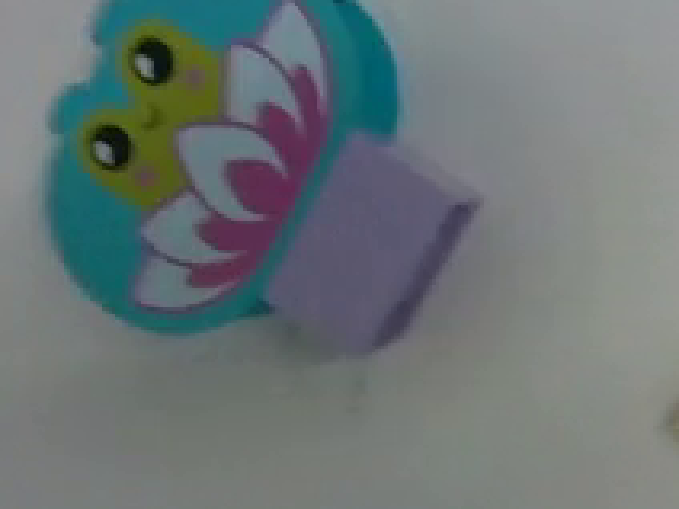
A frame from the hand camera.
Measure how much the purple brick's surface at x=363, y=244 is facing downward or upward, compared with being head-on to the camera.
down by 2 degrees
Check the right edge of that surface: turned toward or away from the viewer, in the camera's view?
toward
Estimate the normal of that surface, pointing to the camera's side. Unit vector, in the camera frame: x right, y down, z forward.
x=-0.27, y=0.04, z=-0.96
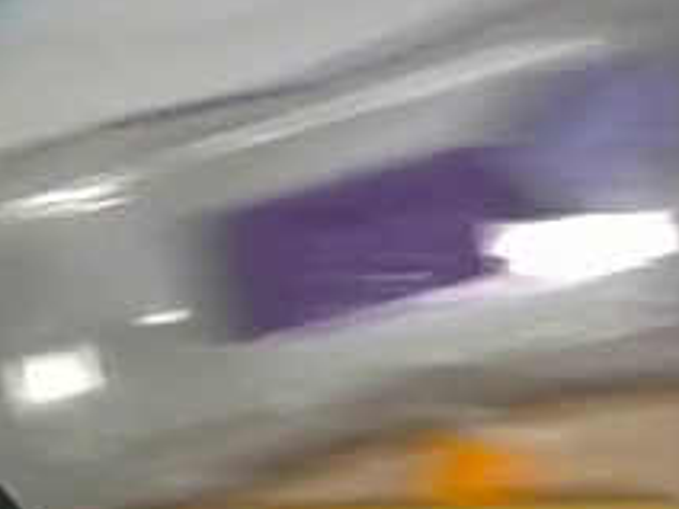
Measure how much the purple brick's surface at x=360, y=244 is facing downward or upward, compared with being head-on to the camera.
up by 2 degrees
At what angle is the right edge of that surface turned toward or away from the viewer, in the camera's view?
away by 9 degrees
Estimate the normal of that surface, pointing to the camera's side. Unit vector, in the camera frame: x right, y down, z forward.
x=0.14, y=-0.02, z=-0.99
